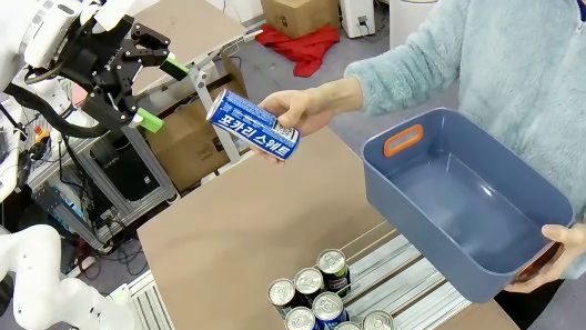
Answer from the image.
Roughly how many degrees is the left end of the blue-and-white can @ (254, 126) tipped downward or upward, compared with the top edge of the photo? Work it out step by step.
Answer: Ends: left (213, 102); right (295, 149)
Result: 30° up
